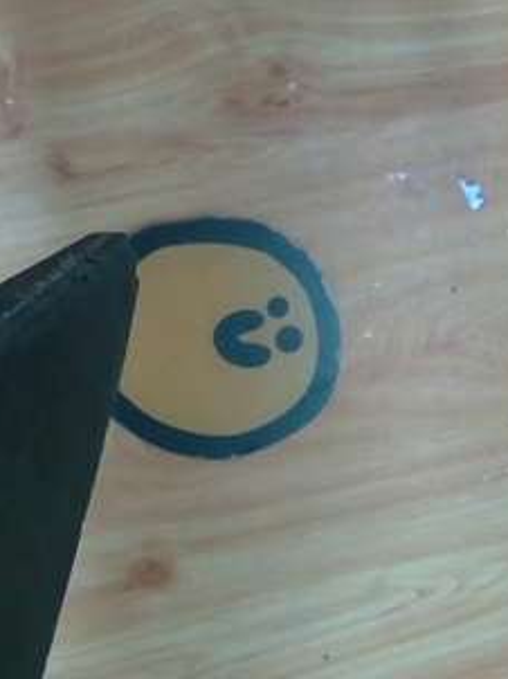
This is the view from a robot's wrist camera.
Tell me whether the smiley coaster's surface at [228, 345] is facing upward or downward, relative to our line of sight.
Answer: Down
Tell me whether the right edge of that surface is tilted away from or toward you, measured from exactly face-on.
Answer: Away
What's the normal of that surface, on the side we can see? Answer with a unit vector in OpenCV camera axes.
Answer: x=0.17, y=0.22, z=-0.96
